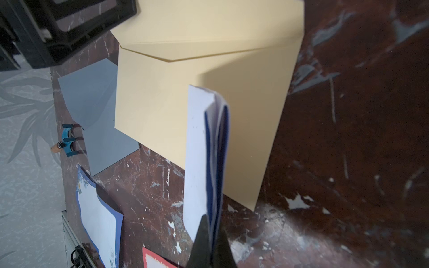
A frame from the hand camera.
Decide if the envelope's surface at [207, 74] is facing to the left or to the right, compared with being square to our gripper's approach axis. left
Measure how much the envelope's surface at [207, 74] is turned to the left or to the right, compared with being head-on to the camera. left by 36°
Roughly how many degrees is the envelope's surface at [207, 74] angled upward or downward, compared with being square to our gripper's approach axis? up by 17°
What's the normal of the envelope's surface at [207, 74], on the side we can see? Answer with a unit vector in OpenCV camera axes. x=-0.55, y=0.13, z=-0.82
